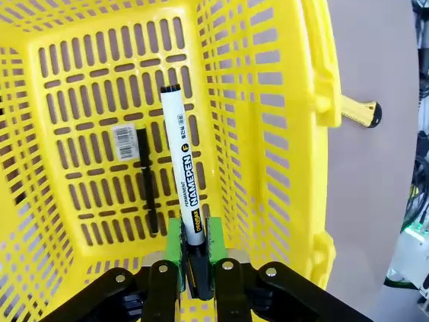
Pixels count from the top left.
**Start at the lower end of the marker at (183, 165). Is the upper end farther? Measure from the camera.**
no

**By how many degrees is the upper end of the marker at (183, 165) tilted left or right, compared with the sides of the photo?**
9° left

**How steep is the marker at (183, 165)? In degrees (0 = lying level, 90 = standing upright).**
1°

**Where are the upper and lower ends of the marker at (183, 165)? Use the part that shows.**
(170, 85) and (196, 245)

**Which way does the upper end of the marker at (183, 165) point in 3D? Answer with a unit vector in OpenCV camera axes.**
[-0.12, -0.93, -0.34]

